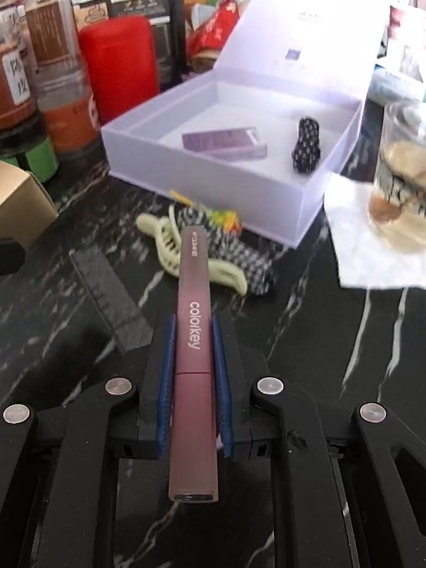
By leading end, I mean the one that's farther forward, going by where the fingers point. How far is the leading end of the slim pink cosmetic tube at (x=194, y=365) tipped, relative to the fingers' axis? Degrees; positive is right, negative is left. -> 1
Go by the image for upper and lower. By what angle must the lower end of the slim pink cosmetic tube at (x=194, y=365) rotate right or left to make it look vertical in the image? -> turn it right by 1°
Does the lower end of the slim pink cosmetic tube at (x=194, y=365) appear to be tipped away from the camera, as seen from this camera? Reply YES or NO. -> NO
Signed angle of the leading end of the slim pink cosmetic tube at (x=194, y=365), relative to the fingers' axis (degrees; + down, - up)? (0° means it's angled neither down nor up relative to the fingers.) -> -14
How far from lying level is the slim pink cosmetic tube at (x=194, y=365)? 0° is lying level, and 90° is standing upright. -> 15°
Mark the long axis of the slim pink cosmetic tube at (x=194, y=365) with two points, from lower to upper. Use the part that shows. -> (x=192, y=502) and (x=195, y=226)
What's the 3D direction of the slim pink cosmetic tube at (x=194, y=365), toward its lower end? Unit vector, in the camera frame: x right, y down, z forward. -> [0.04, 0.62, -0.79]
